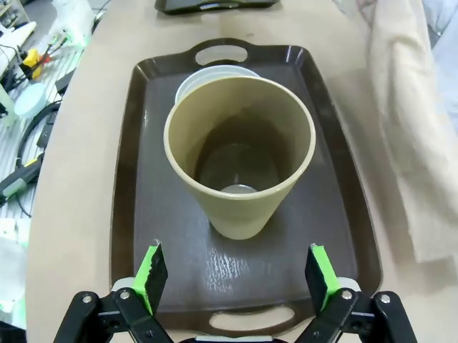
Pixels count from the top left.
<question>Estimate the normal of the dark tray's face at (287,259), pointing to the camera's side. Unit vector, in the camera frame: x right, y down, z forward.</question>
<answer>x=-0.04, y=-0.44, z=-0.90</answer>
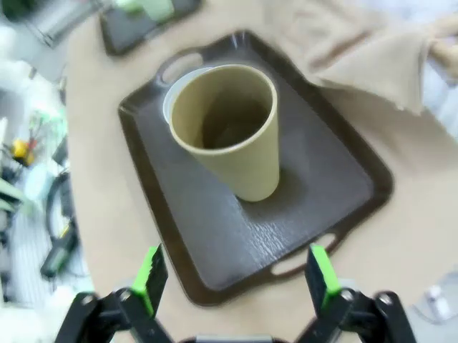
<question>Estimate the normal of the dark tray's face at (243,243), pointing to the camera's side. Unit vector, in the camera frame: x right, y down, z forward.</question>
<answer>x=-0.26, y=-0.38, z=-0.89</answer>
